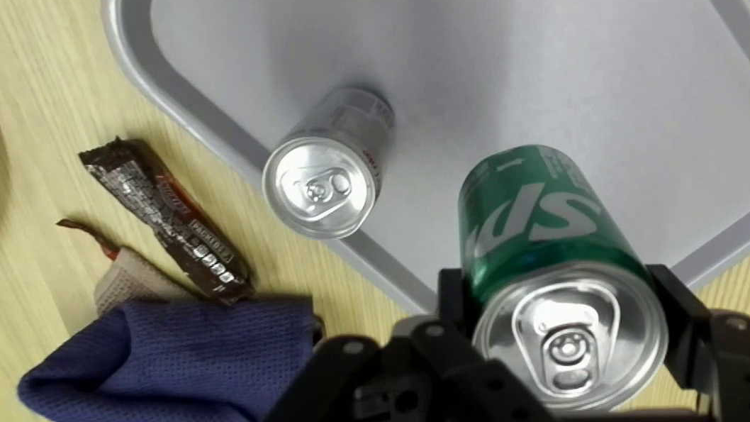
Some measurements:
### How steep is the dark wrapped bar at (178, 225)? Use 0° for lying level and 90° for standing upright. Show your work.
Ends: upper (103, 139); lower (244, 300)
Axis, lower to upper (right, down, forward): x=-0.52, y=-0.80, z=-0.29
Up: x=-0.14, y=0.42, z=-0.90
Result: 0°

